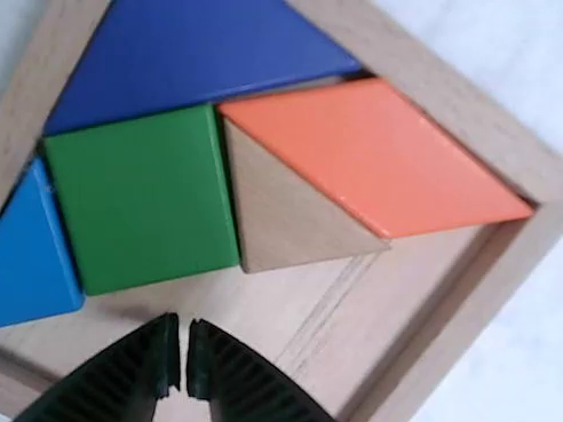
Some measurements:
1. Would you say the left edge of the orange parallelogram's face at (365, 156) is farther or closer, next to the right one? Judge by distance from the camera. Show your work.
Normal (right, down, forward): [0.19, 0.18, -0.97]
Result: closer
